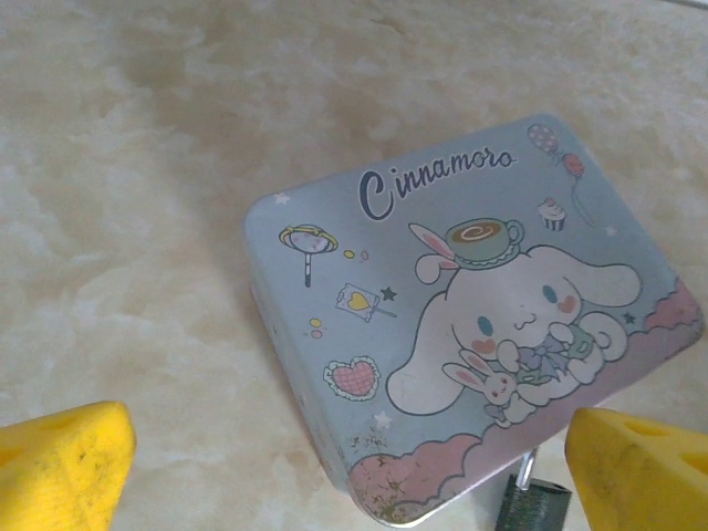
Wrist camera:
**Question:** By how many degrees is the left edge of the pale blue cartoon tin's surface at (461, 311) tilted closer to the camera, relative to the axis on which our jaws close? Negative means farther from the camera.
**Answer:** 11

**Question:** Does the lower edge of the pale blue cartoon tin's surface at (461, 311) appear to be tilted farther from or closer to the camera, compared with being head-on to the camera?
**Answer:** closer to the camera

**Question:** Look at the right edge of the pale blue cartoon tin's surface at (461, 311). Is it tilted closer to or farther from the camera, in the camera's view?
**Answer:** farther from the camera

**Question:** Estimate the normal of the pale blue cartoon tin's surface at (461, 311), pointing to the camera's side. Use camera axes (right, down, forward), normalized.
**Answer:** x=0.20, y=-0.38, z=-0.90

